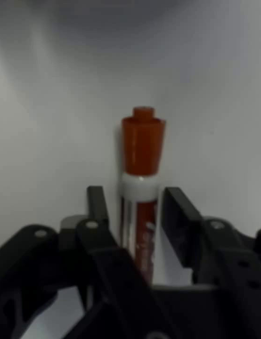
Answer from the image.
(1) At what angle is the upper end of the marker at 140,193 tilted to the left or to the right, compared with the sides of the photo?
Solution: right by 2 degrees
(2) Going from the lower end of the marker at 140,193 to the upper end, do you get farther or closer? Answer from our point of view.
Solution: closer
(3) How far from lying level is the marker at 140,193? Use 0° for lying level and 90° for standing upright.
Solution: 3 degrees
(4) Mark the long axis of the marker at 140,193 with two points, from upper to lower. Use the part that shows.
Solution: 142,106 and 137,282
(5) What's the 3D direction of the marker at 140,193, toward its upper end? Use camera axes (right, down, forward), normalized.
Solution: [0.02, -0.95, -0.31]
